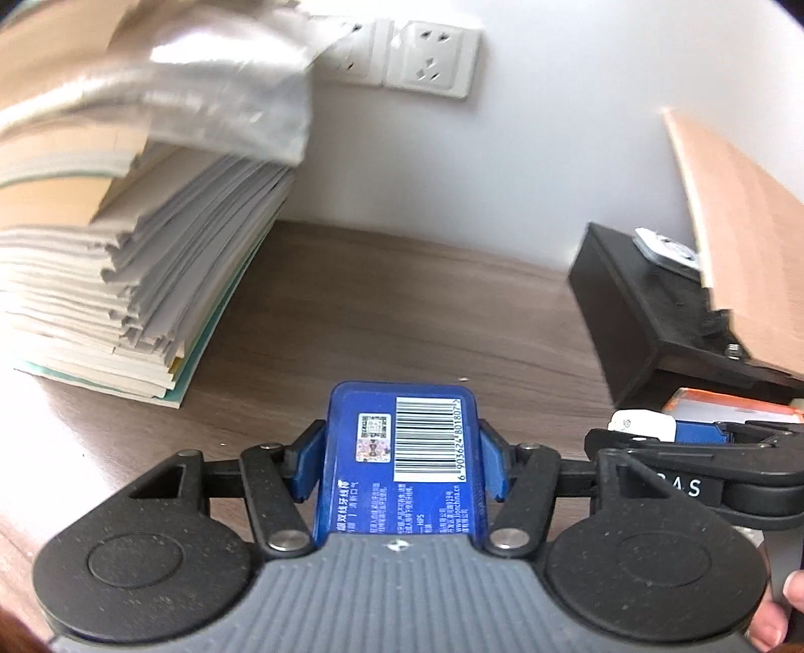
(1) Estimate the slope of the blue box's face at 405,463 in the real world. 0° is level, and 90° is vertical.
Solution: 6°
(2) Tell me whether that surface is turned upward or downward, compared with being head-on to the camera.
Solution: up
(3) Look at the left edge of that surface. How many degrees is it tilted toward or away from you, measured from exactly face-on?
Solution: toward by 3°
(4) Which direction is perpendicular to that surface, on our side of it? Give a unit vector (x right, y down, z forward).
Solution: x=0.04, y=-0.73, z=-0.69
